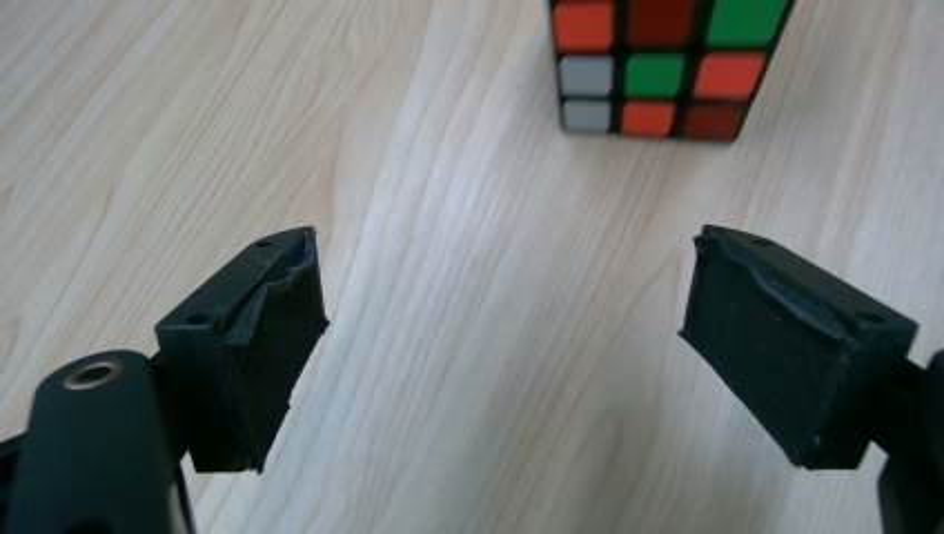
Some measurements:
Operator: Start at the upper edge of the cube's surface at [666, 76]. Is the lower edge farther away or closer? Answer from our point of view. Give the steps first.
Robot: Normal (right, down, forward): (-0.28, 0.89, -0.36)
Result: farther away
